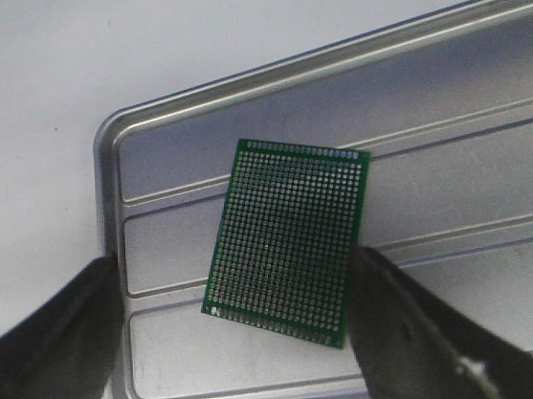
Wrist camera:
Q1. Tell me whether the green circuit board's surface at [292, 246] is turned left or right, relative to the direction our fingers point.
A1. left

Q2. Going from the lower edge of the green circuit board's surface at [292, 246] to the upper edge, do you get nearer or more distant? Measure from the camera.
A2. more distant

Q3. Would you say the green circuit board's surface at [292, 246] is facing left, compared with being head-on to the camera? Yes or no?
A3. yes

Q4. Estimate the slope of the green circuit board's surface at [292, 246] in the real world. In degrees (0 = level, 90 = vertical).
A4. 0 degrees

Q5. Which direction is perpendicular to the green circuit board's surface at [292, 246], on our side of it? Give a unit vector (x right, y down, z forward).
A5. (-0.24, -0.24, -0.94)

